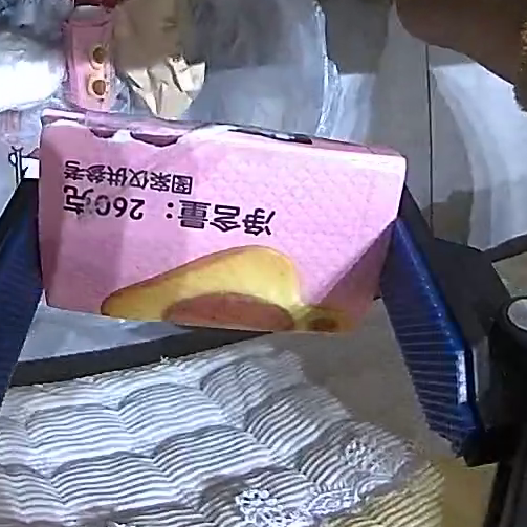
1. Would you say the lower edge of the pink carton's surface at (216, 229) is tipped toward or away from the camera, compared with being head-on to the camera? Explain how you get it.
Normal (right, down, forward): x=0.06, y=0.52, z=-0.85
Result: Away
